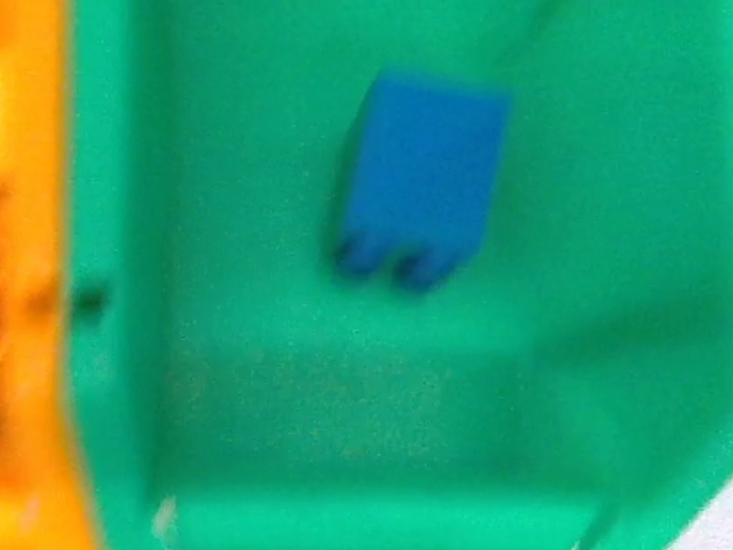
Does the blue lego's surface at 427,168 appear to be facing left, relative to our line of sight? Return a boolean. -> False
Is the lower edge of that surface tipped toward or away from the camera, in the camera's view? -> Toward the camera
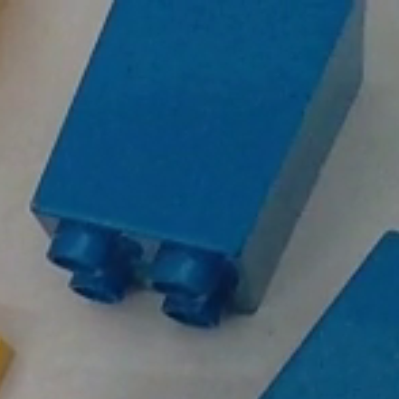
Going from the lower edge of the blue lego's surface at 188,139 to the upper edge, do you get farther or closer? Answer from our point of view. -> Farther
